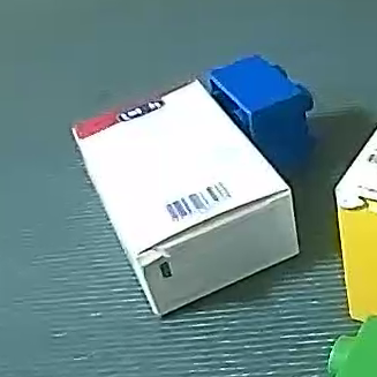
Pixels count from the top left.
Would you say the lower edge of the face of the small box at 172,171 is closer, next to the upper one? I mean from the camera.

Yes.

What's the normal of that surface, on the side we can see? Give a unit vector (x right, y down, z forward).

[-0.24, -0.76, -0.60]

